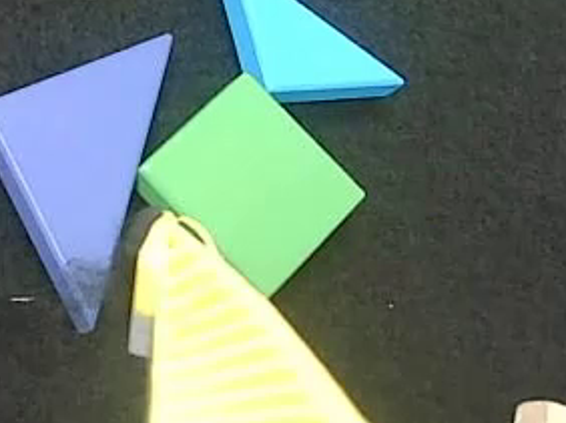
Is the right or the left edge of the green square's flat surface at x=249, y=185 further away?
right
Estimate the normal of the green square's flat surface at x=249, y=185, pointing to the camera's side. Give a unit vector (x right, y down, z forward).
(0.50, -0.25, -0.83)
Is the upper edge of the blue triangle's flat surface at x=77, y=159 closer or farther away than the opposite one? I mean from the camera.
farther away
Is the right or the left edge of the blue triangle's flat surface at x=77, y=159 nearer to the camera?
left
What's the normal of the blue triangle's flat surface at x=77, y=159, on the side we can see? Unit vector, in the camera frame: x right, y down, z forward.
(0.50, -0.23, -0.84)
